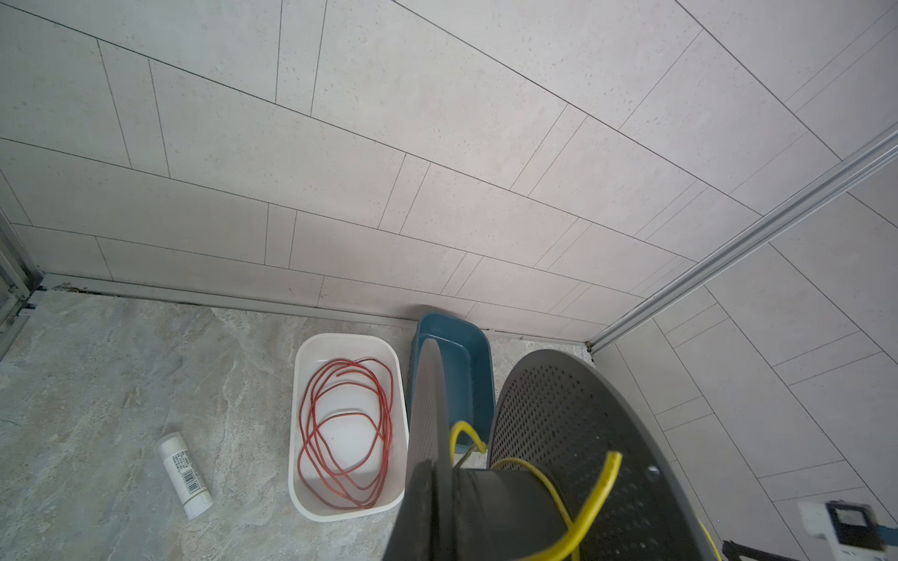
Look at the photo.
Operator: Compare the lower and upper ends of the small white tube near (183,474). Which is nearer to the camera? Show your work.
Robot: Ends: upper (165,436); lower (202,512)
Axis, lower to upper (right, down, forward): (-0.65, -0.72, 0.24)
Result: The lower end.
